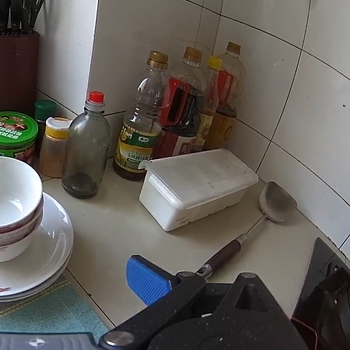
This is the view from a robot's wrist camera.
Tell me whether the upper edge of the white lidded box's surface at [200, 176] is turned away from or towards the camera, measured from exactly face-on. Away.
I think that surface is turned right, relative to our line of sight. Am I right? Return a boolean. True
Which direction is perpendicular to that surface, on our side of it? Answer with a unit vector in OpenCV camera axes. [0.34, -0.80, -0.49]
